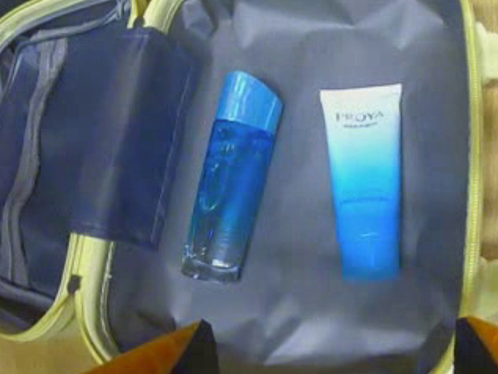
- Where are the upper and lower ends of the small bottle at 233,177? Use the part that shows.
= 260,75 and 209,280
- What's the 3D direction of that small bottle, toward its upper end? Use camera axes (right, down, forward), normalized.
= (0.21, -0.97, 0.11)
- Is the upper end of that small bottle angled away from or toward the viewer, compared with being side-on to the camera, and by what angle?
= Away from the viewer by 7°.
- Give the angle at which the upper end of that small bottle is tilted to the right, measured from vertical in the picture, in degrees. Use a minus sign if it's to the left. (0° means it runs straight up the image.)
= 14
